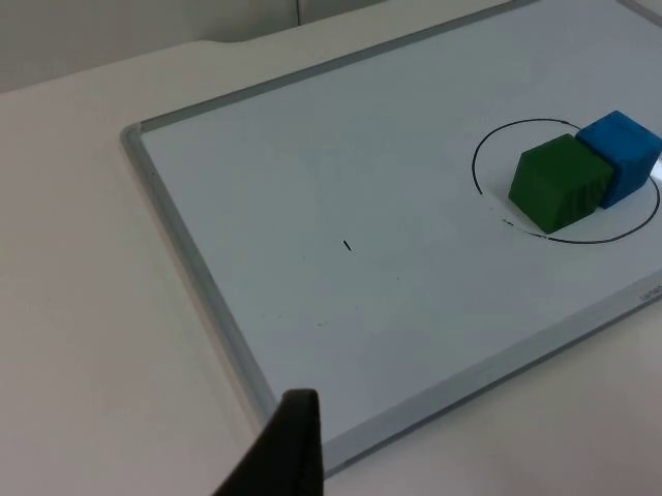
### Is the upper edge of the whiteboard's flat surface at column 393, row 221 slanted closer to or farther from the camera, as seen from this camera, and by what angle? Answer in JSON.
{"direction": "farther", "degrees": 44}

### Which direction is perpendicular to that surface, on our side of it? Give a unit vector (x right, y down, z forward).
x=-0.04, y=-0.66, z=-0.75

